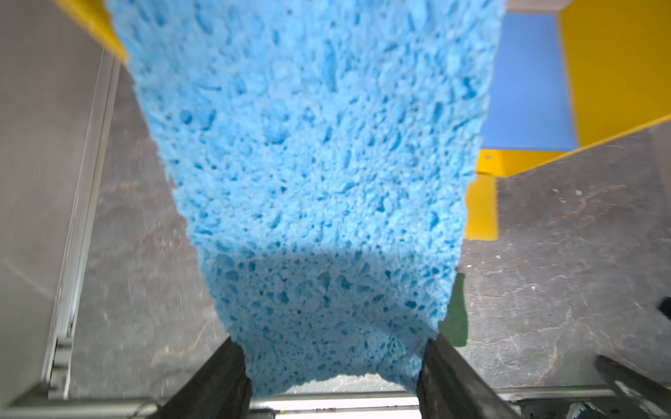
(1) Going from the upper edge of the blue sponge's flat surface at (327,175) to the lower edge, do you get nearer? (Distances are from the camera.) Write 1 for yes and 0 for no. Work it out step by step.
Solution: Normal (right, down, forward): [0.01, 0.44, -0.90]
Result: 0
